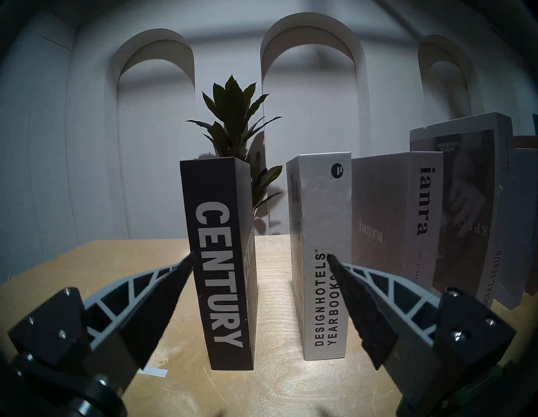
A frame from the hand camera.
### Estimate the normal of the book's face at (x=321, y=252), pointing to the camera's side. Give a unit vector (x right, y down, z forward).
x=0.00, y=0.17, z=-0.99

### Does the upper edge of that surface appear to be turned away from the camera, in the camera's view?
no

